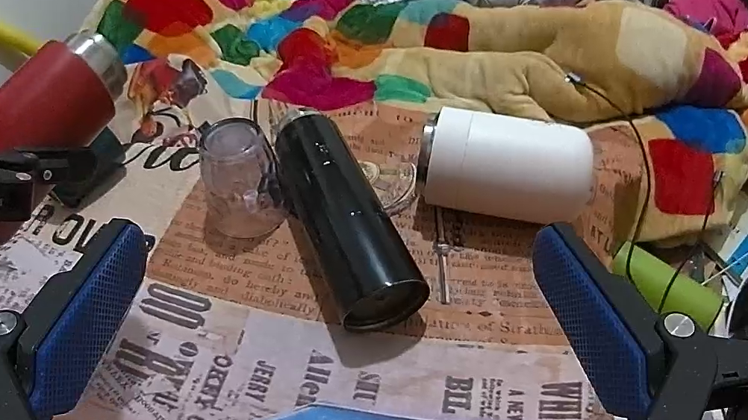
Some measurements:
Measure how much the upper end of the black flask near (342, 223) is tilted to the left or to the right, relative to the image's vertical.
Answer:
29 deg left
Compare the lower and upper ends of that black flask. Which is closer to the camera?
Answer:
lower
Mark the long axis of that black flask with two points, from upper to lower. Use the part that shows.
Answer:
(287, 120) and (399, 323)
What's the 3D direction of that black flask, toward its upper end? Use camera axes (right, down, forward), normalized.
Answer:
(-0.42, -0.67, 0.61)
